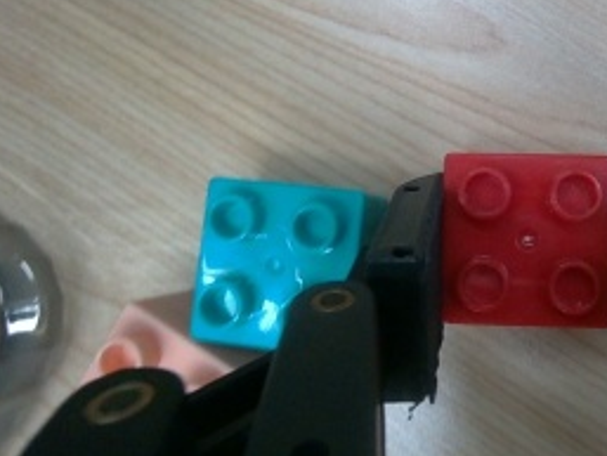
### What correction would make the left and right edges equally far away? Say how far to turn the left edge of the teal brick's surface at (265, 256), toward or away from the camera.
Turn it 25° toward the camera

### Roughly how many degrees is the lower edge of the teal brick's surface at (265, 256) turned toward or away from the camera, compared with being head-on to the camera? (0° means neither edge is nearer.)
3° away from the camera

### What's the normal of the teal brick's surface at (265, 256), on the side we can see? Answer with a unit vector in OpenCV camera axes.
(-0.37, 0.00, -0.93)

